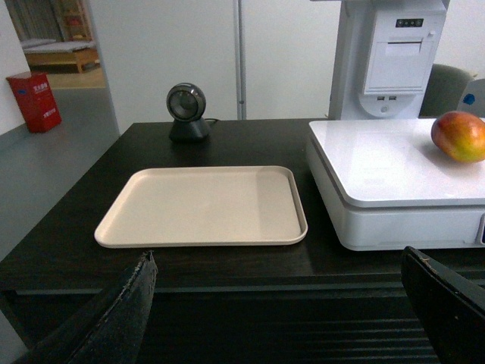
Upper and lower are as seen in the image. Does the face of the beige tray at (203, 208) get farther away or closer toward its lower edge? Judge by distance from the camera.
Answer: Closer.
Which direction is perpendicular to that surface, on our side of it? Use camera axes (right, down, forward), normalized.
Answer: [-0.04, -0.86, -0.51]
